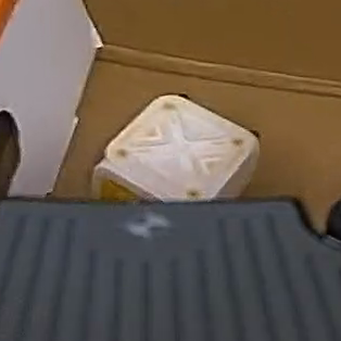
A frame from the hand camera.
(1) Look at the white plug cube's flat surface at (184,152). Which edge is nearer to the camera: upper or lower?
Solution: lower
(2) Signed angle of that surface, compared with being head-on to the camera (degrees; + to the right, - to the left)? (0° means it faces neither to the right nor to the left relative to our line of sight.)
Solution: 7
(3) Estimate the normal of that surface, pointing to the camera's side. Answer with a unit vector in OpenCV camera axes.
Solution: x=0.08, y=-0.59, z=-0.80
